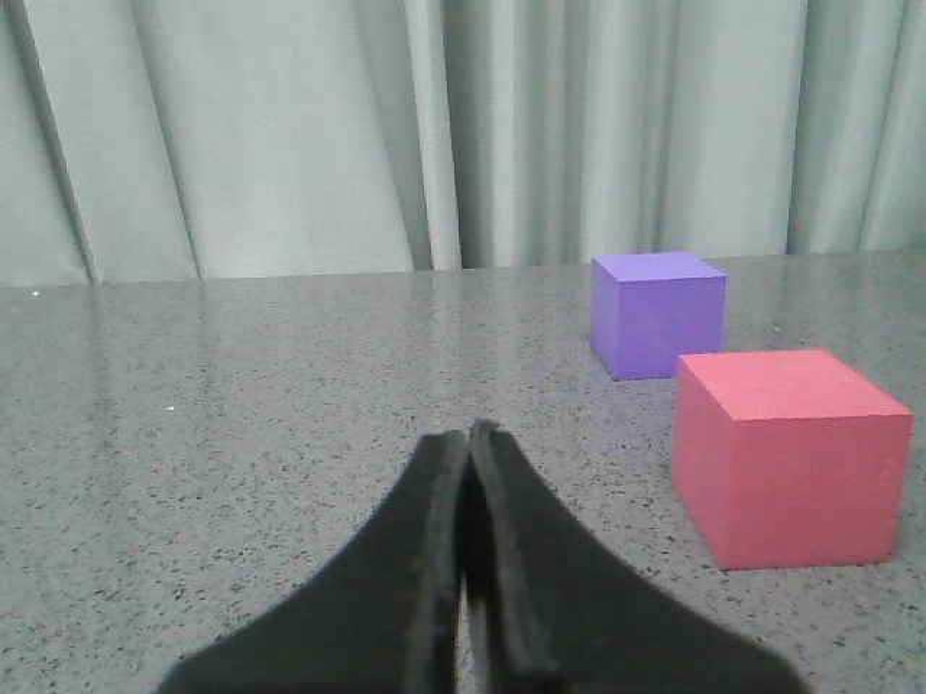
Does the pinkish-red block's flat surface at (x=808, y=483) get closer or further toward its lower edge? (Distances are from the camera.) Further
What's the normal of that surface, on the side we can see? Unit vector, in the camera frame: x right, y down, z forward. (0.00, 0.36, -0.93)
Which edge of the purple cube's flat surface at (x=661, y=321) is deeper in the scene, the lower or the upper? The lower edge
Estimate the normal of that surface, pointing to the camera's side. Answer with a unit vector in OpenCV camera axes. (0.06, 0.36, -0.93)
